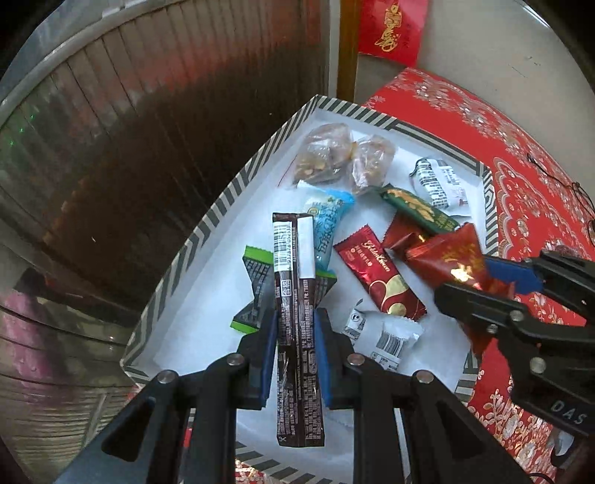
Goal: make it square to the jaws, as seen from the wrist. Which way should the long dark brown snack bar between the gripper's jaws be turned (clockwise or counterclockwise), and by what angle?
Turn it 3° CW
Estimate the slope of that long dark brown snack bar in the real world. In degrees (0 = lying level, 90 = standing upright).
5°
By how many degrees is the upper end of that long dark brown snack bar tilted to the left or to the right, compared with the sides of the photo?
2° left
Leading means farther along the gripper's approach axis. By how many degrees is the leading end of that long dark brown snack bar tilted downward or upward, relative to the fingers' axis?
56° up
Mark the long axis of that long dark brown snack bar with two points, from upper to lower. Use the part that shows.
291,212 and 301,447
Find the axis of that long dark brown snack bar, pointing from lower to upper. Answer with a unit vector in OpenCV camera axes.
(-0.05, -0.92, 0.38)
